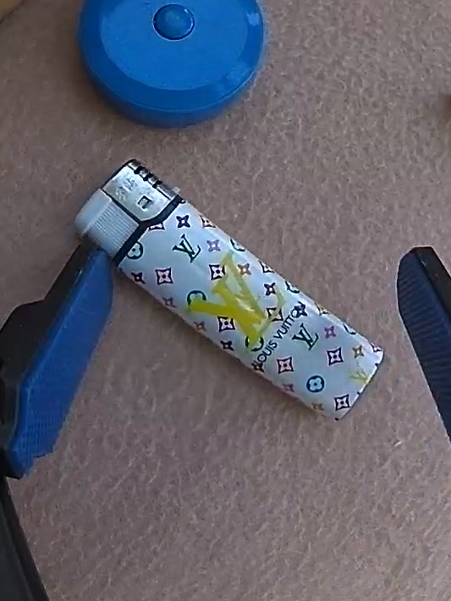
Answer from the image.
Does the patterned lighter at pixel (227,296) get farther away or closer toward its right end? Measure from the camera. Farther away
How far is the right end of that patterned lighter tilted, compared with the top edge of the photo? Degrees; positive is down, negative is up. 37
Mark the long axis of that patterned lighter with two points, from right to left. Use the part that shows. (365,391) and (95,190)
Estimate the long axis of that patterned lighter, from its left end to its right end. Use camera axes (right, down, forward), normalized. [0.79, 0.60, 0.14]
